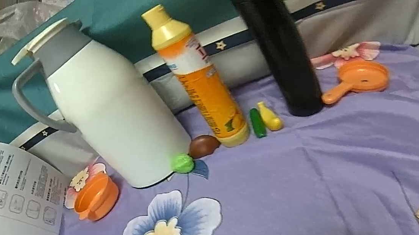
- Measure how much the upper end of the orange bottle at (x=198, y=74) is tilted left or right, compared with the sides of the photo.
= left by 33 degrees
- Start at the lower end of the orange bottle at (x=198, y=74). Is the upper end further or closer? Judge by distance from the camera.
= closer
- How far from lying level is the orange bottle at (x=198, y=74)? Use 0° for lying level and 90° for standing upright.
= 86 degrees
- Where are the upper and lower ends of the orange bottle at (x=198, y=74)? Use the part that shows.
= (x=151, y=8) and (x=239, y=144)
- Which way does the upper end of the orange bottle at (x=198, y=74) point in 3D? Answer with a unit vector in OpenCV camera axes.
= (-0.45, -0.78, -0.43)
